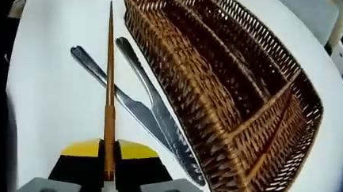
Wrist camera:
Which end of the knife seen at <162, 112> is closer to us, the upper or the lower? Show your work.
Ends: lower <199, 187>; upper <119, 37>
Axis, upper to lower (right, down, forward): x=0.49, y=0.80, z=-0.34
Result: Lower
